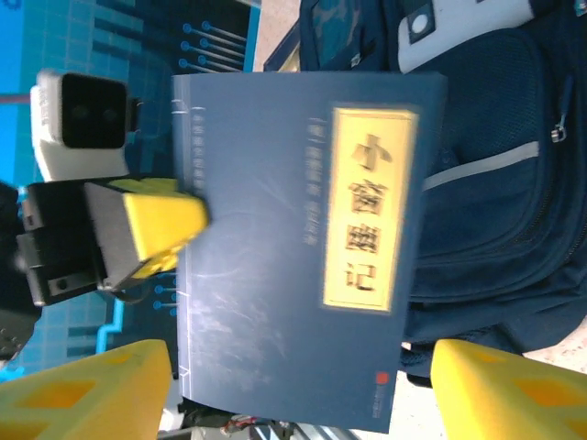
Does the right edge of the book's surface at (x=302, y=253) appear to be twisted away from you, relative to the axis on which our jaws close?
no
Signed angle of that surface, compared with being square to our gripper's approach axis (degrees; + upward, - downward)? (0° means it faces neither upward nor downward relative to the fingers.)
11
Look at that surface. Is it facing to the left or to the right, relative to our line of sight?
to the left
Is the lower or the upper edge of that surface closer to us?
the upper edge
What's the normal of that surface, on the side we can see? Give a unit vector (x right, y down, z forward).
[-0.26, 0.25, -0.93]
